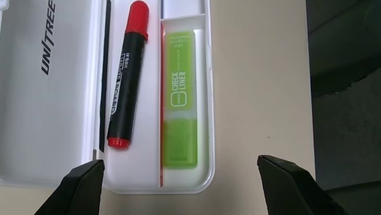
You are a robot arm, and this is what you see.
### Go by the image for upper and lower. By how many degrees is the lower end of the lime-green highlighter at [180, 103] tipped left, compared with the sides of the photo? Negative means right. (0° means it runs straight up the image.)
0

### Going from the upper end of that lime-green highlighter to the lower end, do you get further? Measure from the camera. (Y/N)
N

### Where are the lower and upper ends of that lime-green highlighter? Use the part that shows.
[180, 168] and [180, 31]

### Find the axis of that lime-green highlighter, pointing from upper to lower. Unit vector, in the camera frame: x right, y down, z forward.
(0.01, 0.94, -0.35)

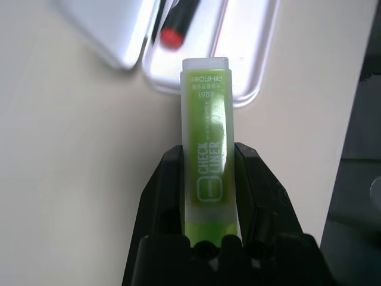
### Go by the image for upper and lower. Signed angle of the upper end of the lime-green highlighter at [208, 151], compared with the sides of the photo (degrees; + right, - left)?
-3

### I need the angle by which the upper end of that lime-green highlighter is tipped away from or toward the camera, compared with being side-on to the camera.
0 degrees.

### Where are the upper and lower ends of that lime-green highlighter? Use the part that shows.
[203, 57] and [212, 246]

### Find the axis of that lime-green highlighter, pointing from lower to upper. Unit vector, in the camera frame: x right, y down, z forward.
(-0.04, -1.00, 0.04)

